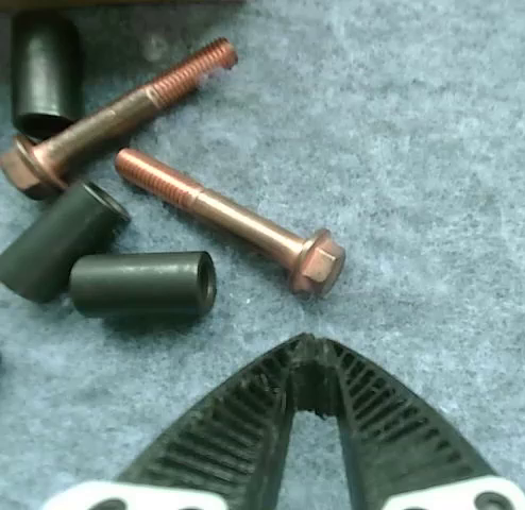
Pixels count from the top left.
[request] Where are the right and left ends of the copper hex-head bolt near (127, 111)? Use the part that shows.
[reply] (232, 46) and (11, 182)
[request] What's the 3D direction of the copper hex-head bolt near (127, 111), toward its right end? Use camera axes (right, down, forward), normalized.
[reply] (0.80, -0.60, 0.07)
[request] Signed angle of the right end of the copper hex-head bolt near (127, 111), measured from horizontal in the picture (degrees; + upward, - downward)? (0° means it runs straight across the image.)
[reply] 32
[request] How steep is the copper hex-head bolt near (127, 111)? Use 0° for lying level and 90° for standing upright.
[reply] 7°
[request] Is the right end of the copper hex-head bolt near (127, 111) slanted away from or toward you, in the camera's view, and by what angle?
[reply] 2° away
